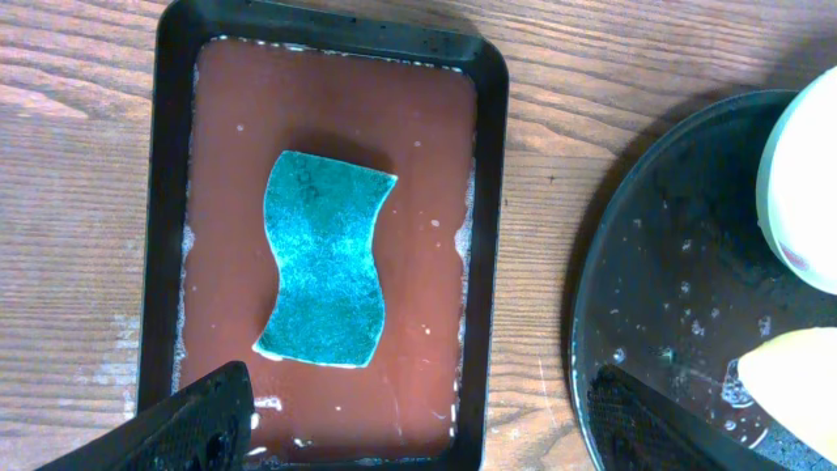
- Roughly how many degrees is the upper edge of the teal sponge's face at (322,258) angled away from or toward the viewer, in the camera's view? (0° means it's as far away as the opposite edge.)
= 5° toward the viewer
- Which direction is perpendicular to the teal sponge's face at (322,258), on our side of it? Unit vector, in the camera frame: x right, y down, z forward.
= x=0.09, y=0.04, z=-1.00
